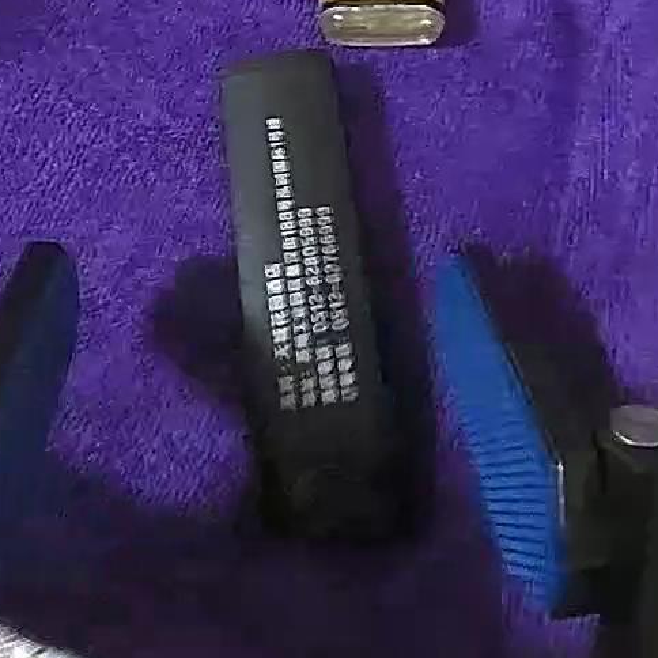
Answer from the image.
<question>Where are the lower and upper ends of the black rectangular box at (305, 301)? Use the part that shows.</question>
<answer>(338, 544) and (271, 55)</answer>
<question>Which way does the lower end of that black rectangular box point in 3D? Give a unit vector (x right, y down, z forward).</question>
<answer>x=0.14, y=0.98, z=-0.17</answer>
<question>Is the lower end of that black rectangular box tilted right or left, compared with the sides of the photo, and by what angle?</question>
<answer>right by 8°</answer>
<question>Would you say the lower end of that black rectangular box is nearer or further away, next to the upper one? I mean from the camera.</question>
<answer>nearer</answer>
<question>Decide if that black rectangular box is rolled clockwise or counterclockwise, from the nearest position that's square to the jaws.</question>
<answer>counterclockwise</answer>
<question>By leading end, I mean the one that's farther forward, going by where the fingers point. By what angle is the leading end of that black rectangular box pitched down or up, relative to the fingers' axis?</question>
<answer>up by 45°</answer>
